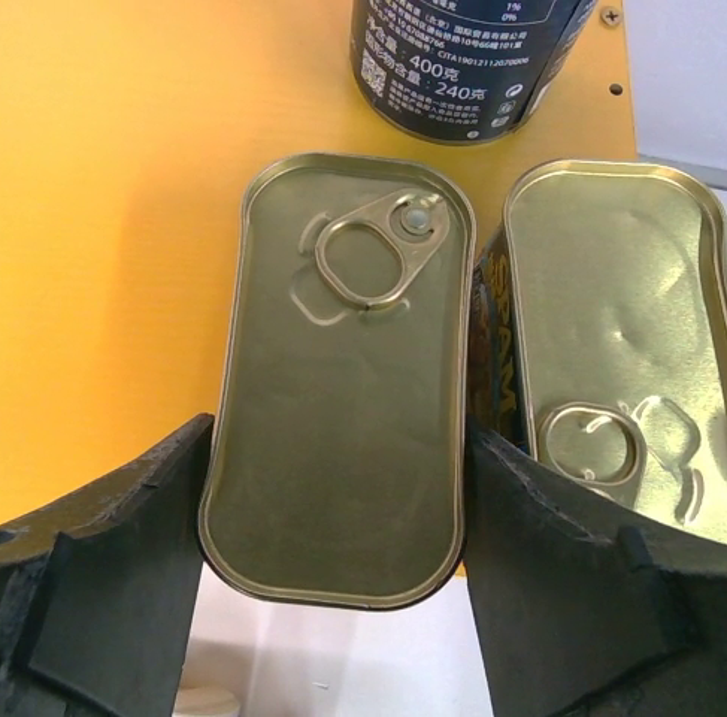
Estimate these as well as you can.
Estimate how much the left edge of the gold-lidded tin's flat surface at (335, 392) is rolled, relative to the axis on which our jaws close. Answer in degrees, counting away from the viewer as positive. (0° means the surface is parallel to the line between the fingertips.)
-1
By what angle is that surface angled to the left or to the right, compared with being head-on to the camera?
right by 2°
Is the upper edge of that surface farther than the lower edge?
yes
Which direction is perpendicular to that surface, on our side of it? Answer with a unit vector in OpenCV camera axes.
(0.07, -0.27, -0.96)
